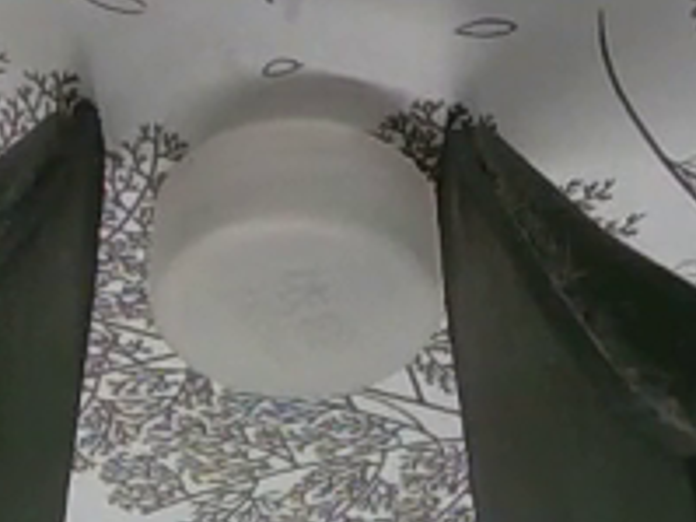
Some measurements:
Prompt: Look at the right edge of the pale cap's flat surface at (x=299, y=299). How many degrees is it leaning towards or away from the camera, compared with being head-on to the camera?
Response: 6° away

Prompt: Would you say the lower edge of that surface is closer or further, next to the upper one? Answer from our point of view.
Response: Further

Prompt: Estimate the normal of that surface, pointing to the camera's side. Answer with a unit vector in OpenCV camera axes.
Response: (0.08, 0.78, -0.62)

